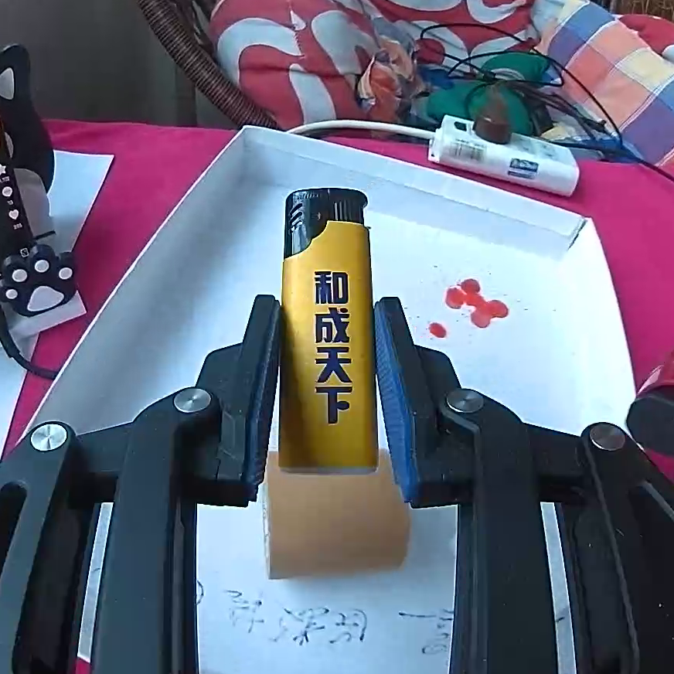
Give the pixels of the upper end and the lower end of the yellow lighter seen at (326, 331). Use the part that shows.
(321, 188) and (332, 473)
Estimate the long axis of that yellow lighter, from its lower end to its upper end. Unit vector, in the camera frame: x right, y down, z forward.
(-0.05, -0.97, 0.24)
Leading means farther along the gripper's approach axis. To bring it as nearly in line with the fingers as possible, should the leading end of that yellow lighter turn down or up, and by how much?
Turn it down by 44°.
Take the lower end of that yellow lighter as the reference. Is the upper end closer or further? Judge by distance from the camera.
Further.
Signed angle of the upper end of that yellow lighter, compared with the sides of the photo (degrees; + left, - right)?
2
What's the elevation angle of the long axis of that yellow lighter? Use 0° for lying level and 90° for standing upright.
20°.
